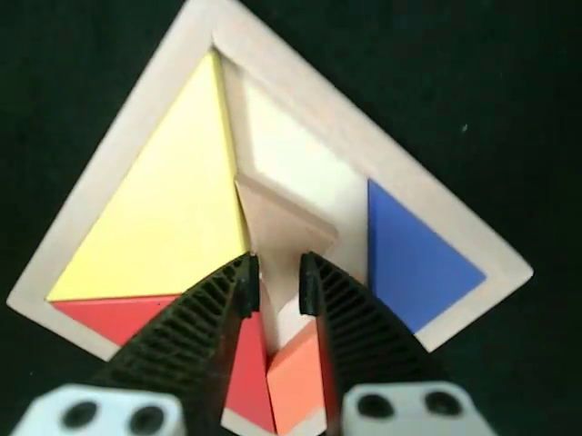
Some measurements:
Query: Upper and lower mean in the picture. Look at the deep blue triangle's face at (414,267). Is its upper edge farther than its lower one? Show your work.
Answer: Normal (right, down, forward): [-0.02, 0.47, -0.88]
Result: No.
